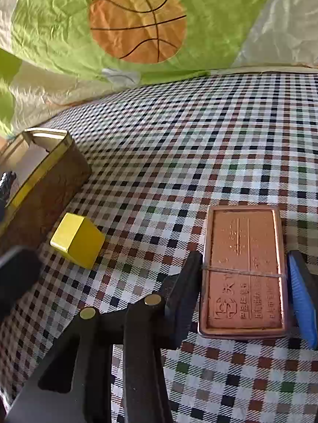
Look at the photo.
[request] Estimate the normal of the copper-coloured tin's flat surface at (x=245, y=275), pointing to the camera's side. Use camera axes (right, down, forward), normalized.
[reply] (-0.31, -0.55, -0.77)
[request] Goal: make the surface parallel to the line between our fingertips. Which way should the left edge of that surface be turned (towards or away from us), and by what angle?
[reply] turn it towards us by 1°
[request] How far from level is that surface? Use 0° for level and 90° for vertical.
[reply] 4°
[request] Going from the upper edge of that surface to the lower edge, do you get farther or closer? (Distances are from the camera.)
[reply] closer
